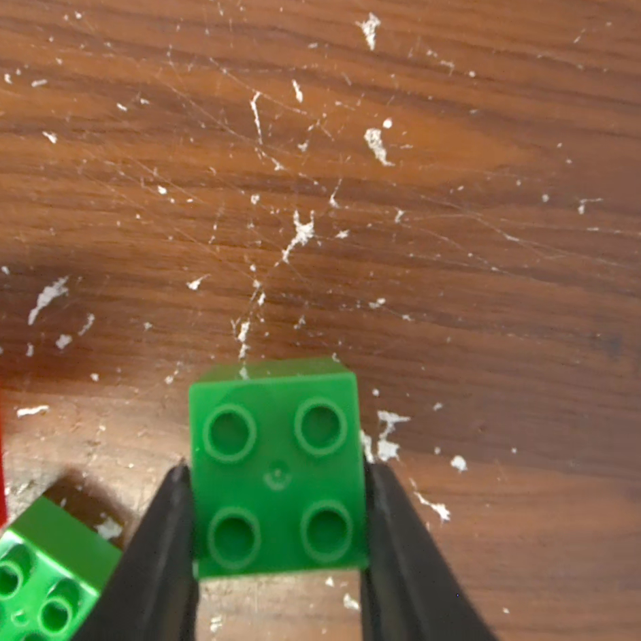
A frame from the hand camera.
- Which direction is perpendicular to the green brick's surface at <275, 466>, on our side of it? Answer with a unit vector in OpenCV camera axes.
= [0.11, 0.04, -0.99]
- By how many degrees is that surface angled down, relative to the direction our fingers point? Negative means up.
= -34
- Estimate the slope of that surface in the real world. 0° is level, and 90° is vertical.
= 3°.
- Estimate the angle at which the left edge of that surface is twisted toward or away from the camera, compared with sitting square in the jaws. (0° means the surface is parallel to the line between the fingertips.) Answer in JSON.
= {"direction": "none", "degrees": 0}
